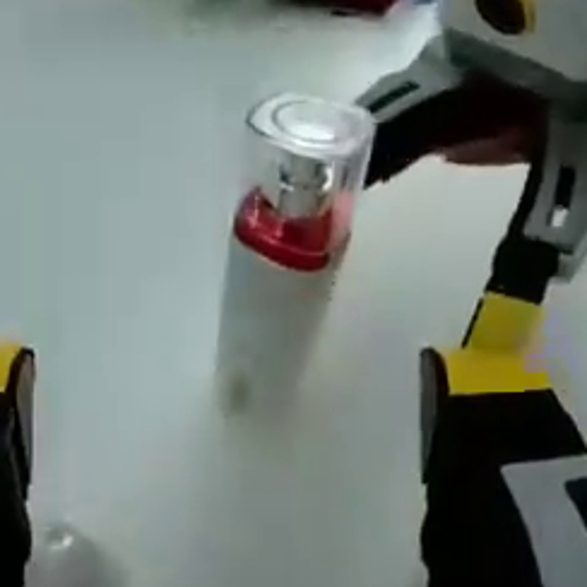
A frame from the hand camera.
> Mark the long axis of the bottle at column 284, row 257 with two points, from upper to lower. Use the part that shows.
column 316, row 98 and column 245, row 413
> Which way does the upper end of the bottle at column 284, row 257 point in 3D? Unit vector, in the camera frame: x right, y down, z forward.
[0.18, -0.73, -0.66]
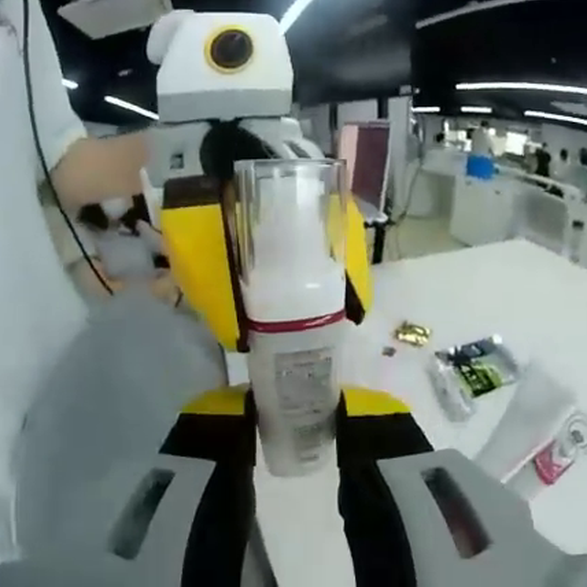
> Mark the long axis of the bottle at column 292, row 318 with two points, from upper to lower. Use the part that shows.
column 285, row 159 and column 299, row 474
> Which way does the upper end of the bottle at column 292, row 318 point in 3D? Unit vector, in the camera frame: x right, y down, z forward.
[-0.04, -0.94, -0.33]
